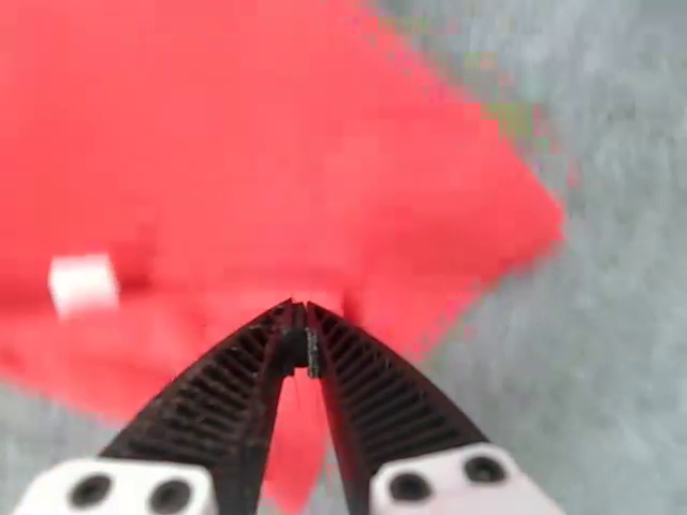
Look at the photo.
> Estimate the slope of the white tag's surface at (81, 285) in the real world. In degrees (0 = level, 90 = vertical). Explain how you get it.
Normal (right, down, forward): [0.10, 0.35, -0.93]
Up: [0.10, 0.31, -0.94]
Result: 2°
